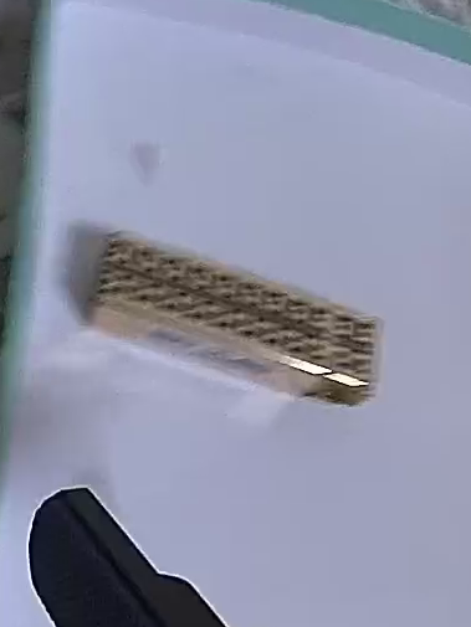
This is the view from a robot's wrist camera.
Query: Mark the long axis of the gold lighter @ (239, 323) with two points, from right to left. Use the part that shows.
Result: (377, 375) and (96, 275)
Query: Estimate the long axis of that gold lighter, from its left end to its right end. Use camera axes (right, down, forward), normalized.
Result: (0.92, 0.30, 0.25)
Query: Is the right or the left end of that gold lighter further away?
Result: right
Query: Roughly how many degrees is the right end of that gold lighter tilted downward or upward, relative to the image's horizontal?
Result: down by 20°
